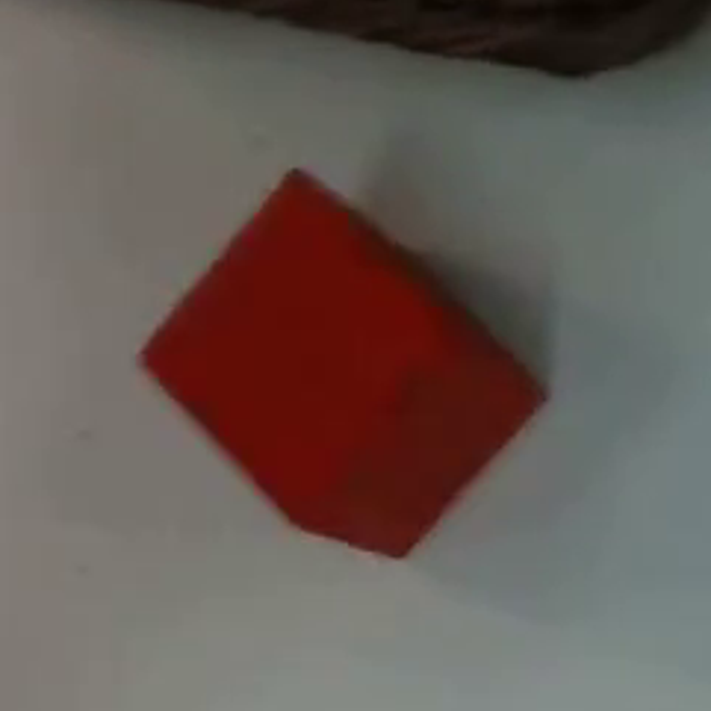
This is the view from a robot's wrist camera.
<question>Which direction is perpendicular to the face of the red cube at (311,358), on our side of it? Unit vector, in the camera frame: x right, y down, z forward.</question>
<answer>[-0.45, -0.25, -0.86]</answer>
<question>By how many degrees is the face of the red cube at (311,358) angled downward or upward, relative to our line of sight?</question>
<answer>16° up.</answer>
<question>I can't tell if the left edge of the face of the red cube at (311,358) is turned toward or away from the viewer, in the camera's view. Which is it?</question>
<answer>Away.</answer>
